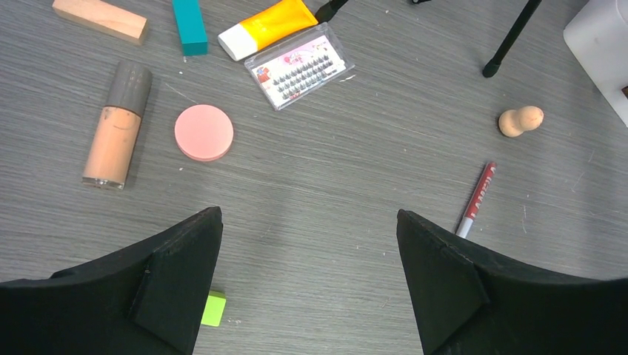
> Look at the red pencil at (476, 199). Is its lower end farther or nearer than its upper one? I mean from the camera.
Nearer
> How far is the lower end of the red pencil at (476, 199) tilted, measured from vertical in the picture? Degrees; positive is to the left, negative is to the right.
24
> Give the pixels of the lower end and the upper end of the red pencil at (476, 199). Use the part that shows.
(459, 236) and (492, 161)
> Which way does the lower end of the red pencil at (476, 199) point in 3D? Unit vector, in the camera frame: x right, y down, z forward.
(-0.52, 0.79, -0.33)
